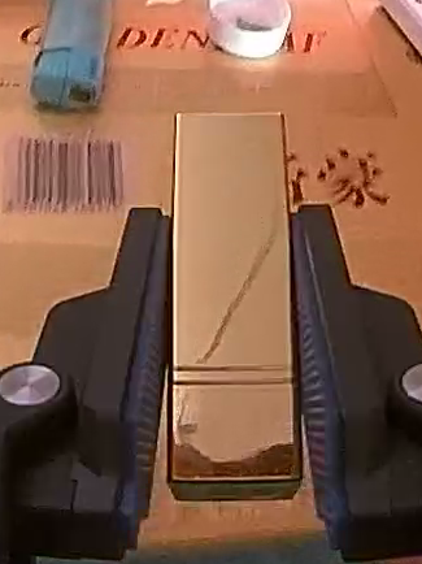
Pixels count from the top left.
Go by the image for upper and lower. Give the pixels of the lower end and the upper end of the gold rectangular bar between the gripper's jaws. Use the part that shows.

(241, 498) and (221, 112)

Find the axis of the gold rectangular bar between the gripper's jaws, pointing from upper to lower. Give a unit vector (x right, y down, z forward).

[0.03, 0.92, -0.39]

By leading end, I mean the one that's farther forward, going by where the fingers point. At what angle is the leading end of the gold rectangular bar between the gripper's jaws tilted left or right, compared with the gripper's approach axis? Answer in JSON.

{"direction": "left", "degrees": 3}

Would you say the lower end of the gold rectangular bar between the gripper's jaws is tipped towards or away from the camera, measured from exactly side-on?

towards

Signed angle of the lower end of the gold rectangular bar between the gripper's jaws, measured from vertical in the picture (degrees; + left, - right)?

-3

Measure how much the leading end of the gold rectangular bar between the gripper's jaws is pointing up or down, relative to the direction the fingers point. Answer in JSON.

{"direction": "up", "degrees": 34}

